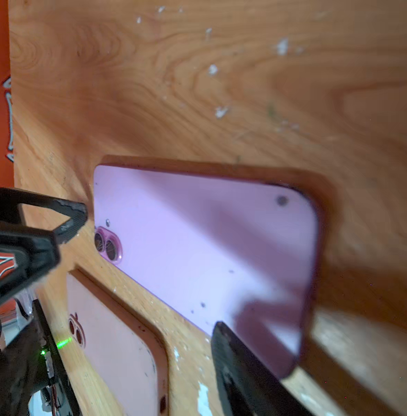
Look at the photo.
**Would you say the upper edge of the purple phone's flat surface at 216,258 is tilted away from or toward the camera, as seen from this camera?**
Toward

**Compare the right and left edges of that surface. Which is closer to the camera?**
Right

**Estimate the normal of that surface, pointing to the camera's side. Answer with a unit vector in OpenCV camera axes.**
[-0.58, 0.15, -0.80]

